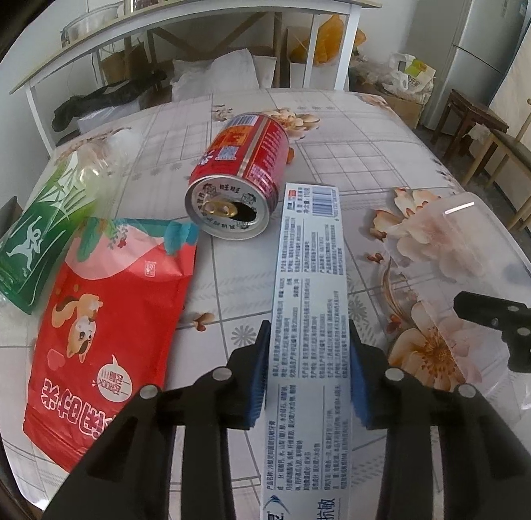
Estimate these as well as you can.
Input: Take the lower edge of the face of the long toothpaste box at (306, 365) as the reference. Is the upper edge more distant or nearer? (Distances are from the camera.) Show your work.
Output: Normal (right, down, forward): (-0.07, -0.58, -0.81)
Result: More distant.
